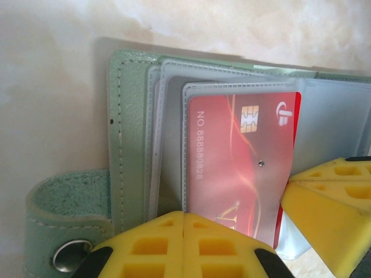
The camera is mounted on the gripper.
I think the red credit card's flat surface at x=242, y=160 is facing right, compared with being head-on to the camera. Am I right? yes
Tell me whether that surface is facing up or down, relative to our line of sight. down
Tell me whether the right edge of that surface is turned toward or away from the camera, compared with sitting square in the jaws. away
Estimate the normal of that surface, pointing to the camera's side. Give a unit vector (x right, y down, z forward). [0.45, 0.22, -0.86]
